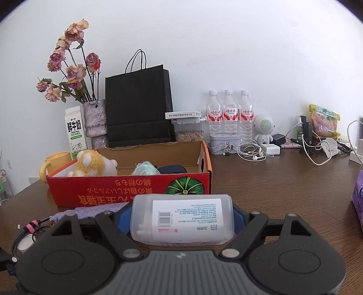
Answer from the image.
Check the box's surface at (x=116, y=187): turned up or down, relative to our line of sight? down
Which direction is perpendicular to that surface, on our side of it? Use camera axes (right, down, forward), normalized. [-0.07, 0.27, -0.96]
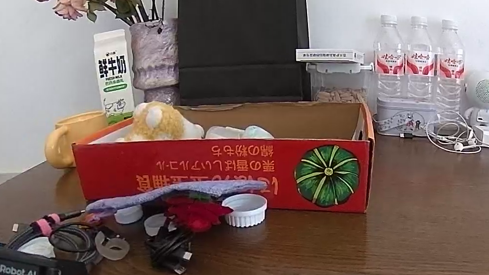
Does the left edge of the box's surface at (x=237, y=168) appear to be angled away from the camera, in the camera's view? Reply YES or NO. YES
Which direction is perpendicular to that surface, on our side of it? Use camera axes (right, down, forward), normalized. [-0.27, 0.29, -0.92]
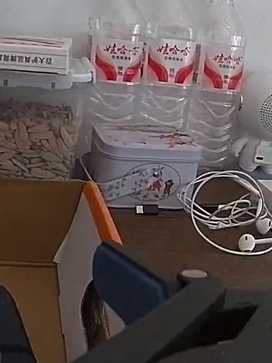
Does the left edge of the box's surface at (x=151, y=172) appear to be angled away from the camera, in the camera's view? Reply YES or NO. NO
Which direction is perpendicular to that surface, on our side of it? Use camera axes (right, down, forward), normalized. [0.32, 0.24, -0.92]
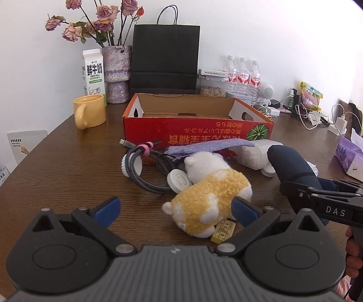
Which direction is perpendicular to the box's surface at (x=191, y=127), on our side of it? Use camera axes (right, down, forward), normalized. [0.13, 0.54, -0.83]
